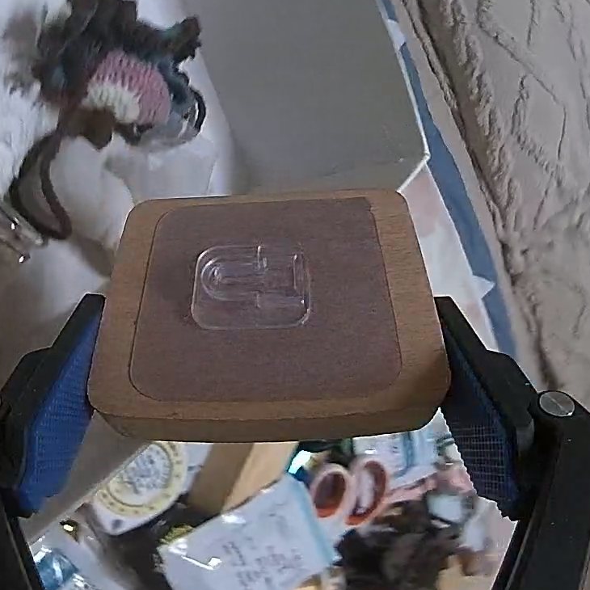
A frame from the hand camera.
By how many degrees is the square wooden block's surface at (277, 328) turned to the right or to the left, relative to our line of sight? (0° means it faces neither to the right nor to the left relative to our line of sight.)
4 deg left.
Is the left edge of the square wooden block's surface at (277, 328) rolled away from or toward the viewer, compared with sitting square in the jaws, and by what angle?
5 deg away.
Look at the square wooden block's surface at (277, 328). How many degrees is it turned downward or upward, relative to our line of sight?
25 deg up.
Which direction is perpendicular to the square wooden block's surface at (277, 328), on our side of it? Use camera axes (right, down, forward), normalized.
x=-0.04, y=-0.48, z=-0.87
